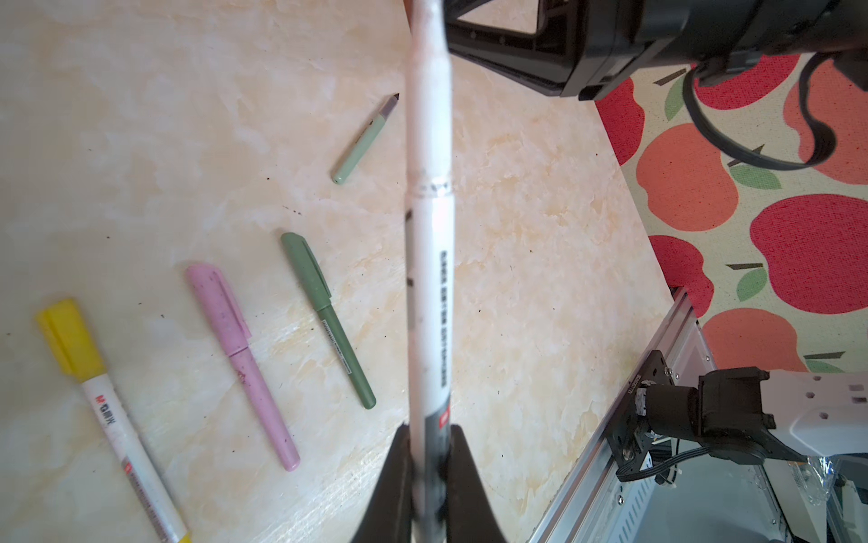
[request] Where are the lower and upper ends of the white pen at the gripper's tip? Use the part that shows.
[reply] (432, 542) and (427, 0)
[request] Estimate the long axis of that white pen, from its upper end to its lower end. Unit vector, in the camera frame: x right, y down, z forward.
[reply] (0.00, 0.95, 0.32)
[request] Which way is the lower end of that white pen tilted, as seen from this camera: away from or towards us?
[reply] Away from us
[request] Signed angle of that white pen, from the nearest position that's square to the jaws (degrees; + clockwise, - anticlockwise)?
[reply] -1
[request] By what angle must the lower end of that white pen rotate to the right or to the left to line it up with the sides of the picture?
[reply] 0°
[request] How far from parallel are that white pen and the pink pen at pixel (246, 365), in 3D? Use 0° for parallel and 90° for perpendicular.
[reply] 27°
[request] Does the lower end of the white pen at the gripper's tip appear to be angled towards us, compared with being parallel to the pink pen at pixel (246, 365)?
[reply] No
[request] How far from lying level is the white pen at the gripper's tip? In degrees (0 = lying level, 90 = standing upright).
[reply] 27°
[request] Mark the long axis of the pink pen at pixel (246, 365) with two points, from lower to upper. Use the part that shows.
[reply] (294, 469) and (199, 263)
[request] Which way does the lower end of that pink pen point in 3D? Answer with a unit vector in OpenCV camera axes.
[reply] (0.41, 0.91, 0.08)
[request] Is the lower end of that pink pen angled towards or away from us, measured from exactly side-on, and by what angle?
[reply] 5° away from us
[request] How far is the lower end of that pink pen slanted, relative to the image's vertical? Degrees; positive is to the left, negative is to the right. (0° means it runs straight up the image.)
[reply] -25
